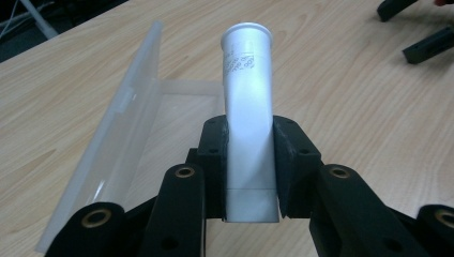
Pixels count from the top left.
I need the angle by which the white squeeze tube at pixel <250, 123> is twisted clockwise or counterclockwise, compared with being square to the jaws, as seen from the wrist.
1° CW
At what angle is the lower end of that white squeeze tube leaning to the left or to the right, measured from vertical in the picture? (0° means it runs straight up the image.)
0°
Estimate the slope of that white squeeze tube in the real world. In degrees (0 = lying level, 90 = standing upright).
18°
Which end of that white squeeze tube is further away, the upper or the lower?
upper
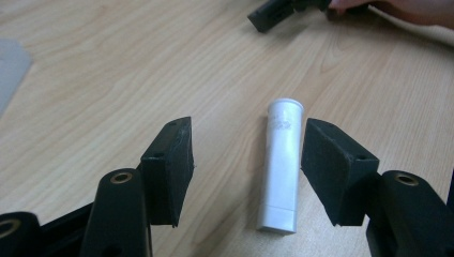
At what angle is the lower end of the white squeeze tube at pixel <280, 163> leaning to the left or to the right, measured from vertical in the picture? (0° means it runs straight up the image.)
3° left
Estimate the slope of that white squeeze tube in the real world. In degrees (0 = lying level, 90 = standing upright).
3°
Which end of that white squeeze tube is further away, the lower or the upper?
upper
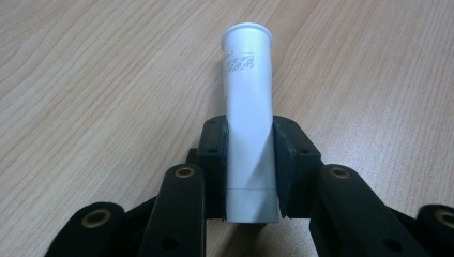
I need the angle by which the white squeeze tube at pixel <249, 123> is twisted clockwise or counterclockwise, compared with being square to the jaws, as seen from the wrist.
2° CCW
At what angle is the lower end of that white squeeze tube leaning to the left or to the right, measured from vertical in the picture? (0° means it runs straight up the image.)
2° right
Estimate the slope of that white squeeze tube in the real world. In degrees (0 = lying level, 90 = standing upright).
14°
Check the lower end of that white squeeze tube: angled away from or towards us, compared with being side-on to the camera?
towards
